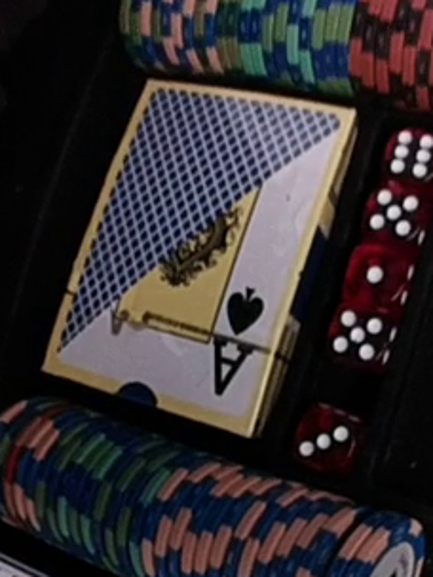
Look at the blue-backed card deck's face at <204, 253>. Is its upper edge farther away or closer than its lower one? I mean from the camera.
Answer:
farther away
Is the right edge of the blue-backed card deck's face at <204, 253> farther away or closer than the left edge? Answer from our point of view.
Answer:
closer
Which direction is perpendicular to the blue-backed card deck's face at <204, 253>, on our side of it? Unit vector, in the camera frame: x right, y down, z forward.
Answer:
[-0.32, -0.25, -0.92]
